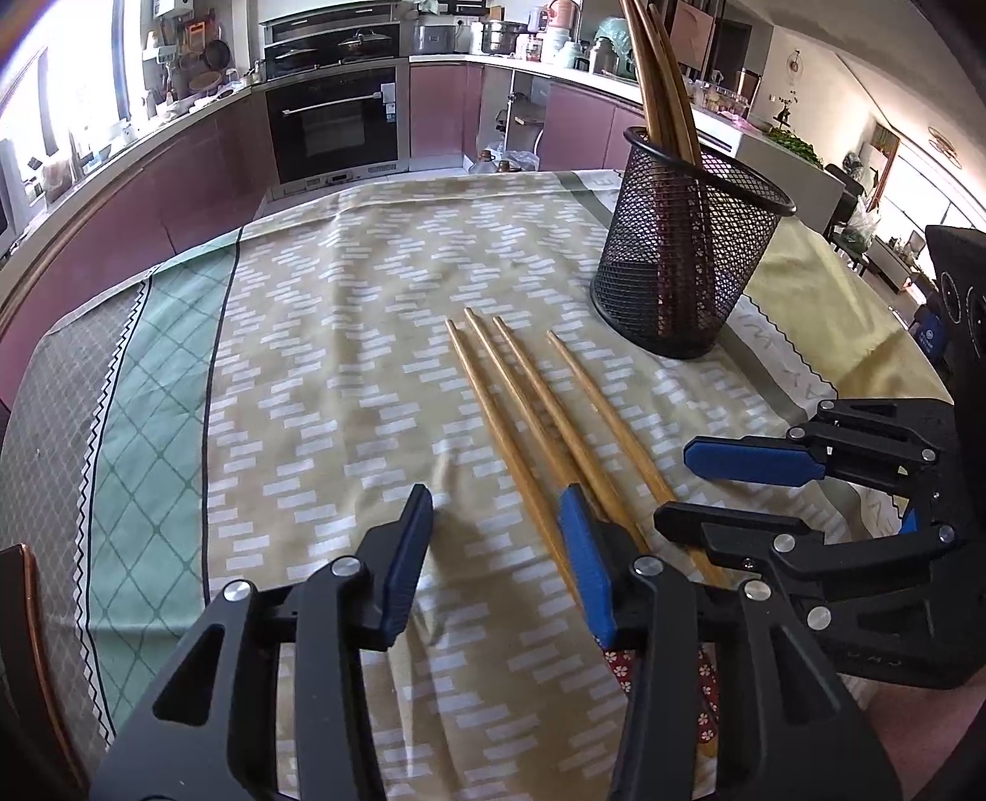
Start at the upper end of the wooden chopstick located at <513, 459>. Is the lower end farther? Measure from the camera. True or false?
false
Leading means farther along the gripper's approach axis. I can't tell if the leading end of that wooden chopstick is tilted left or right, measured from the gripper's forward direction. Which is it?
left
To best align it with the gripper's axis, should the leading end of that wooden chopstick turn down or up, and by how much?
turn it 39 degrees down
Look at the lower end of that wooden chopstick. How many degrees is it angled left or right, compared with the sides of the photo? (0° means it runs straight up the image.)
26 degrees right
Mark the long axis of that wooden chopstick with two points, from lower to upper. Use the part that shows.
<580, 598> and <447, 319>
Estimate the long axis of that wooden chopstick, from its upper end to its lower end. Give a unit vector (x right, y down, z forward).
x=0.37, y=0.76, z=-0.54
